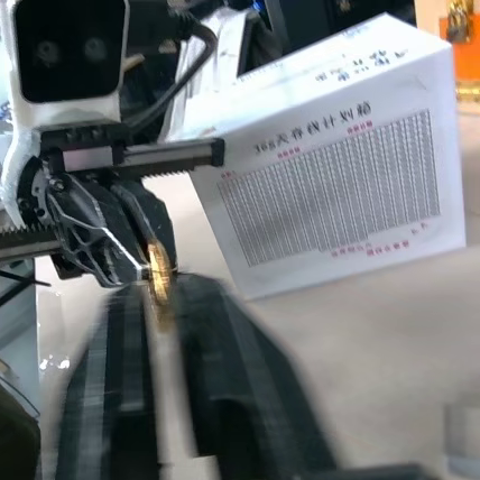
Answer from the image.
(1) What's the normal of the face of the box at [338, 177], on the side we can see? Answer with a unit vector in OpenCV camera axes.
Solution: x=-0.10, y=0.50, z=-0.86
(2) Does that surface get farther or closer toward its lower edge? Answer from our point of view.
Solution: farther
